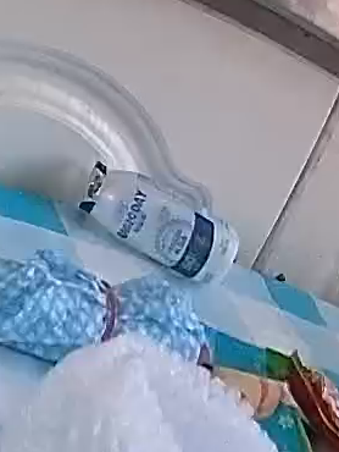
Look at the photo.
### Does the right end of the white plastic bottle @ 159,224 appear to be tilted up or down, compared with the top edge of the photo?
down

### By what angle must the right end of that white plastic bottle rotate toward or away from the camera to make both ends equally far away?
turn it 4 deg toward the camera

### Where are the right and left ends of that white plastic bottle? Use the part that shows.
231,266 and 85,185

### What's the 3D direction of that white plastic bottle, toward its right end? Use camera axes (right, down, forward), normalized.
[0.89, 0.45, 0.09]

